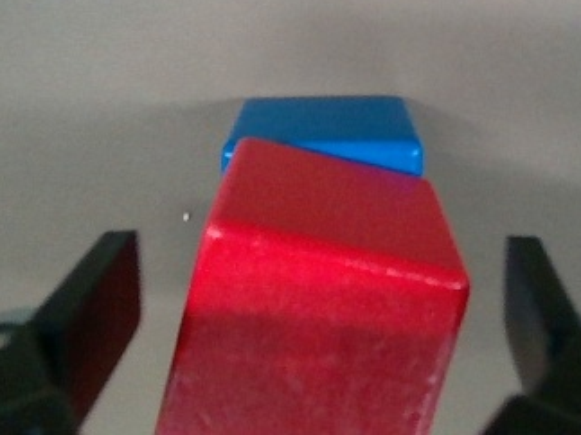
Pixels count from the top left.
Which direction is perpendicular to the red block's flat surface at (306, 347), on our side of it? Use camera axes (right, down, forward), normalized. x=-0.08, y=0.39, z=-0.92
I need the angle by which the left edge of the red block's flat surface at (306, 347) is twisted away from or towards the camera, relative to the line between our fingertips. 2° towards the camera
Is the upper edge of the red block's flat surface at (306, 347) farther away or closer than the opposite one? Closer
